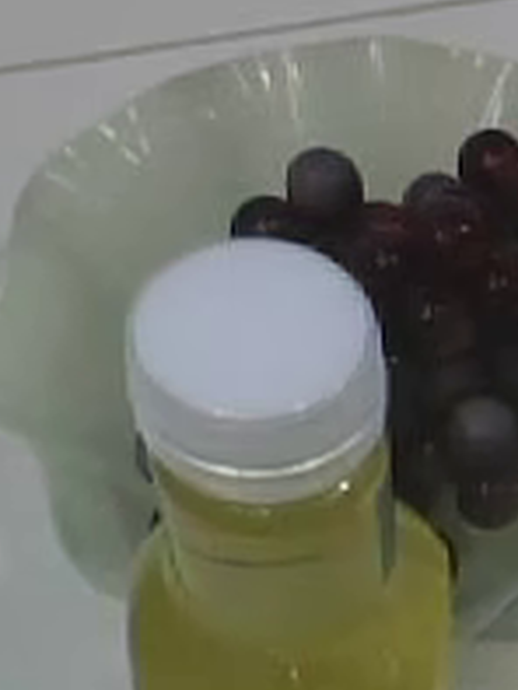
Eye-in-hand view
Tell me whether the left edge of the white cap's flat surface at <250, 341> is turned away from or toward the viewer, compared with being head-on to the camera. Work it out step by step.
Normal (right, down, forward): (-0.11, -0.60, -0.79)
Result: Away from the viewer

